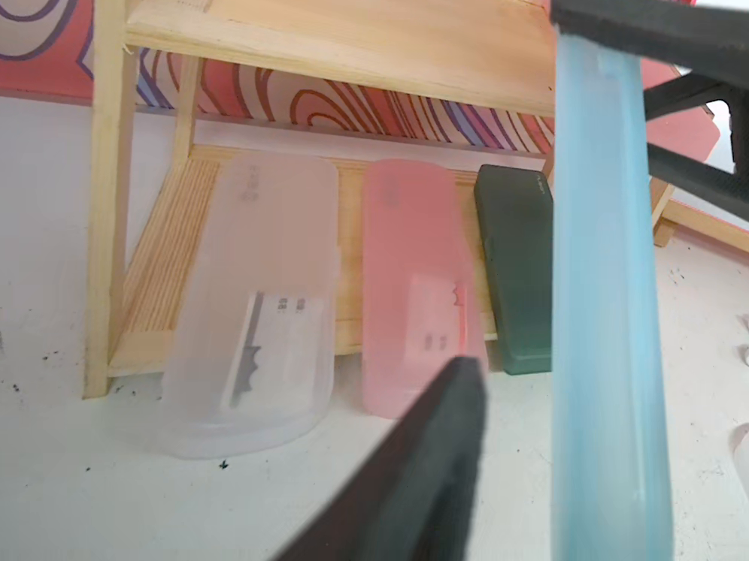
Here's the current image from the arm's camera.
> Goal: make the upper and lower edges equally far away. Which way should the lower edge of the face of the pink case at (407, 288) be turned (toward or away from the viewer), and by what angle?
turn it away from the viewer by 39°
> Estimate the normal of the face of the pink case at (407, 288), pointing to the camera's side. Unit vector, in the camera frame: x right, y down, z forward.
(0.07, -0.63, -0.77)
